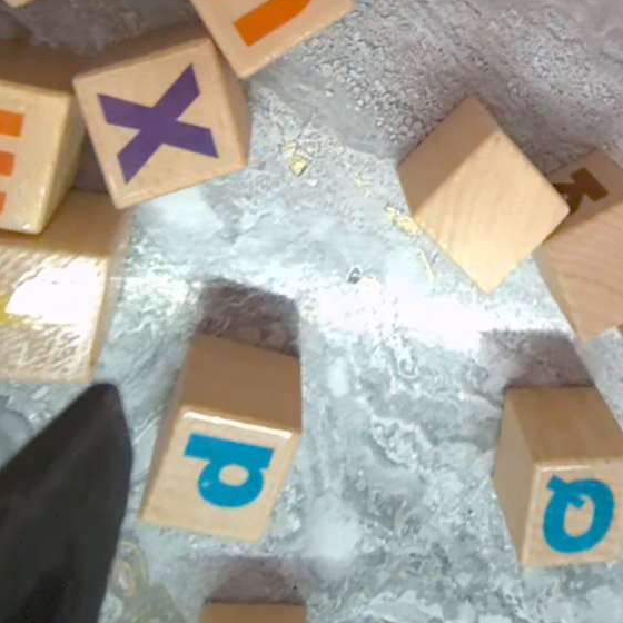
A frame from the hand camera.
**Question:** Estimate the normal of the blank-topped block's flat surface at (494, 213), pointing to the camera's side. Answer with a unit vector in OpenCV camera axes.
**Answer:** (0.05, 0.51, -0.86)

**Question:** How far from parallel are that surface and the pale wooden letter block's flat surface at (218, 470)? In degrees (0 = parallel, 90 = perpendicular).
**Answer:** 1°

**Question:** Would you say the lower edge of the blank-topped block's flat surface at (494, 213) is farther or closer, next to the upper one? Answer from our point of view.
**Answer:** farther

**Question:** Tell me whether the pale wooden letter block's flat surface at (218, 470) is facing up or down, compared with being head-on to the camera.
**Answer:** down

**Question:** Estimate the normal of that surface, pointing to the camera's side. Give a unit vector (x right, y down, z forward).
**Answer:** (0.04, 0.49, -0.87)

